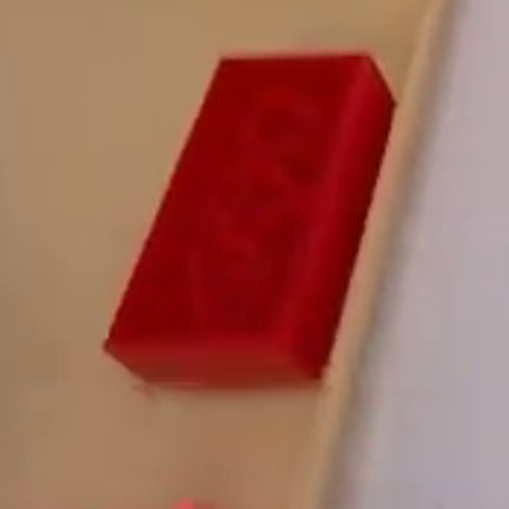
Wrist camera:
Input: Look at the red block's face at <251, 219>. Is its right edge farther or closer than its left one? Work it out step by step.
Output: Normal (right, down, forward): (-0.35, -0.45, -0.82)
Result: closer
